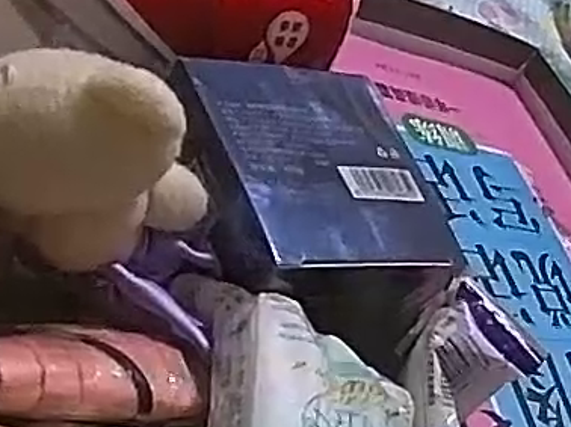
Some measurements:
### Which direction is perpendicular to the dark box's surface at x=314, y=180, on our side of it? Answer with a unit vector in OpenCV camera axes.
(0.48, -0.61, -0.64)

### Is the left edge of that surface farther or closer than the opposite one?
closer

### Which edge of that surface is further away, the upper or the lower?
upper

